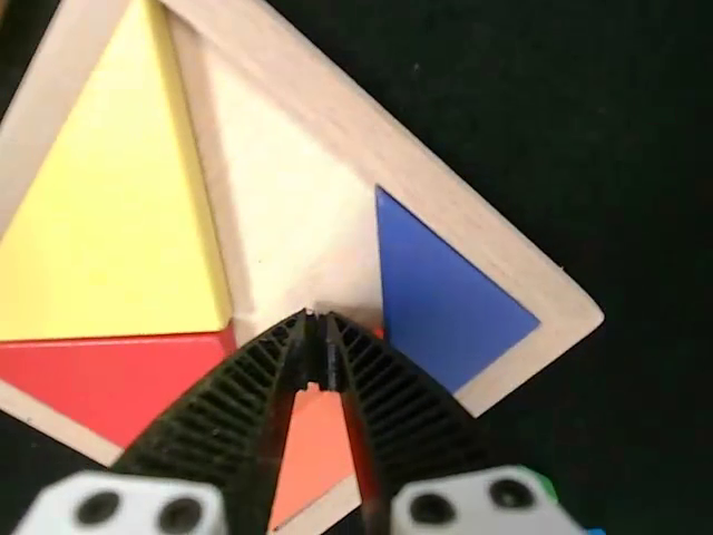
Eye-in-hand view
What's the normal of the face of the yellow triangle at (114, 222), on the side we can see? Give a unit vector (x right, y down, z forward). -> x=-0.03, y=0.47, z=-0.88
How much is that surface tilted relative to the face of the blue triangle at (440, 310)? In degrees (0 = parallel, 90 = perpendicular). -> 3°.
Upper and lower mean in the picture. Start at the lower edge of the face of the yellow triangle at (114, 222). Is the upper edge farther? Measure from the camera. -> Nope.
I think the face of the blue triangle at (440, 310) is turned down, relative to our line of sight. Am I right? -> Yep.
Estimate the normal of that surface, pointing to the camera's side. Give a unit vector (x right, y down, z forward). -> x=-0.07, y=0.48, z=-0.88
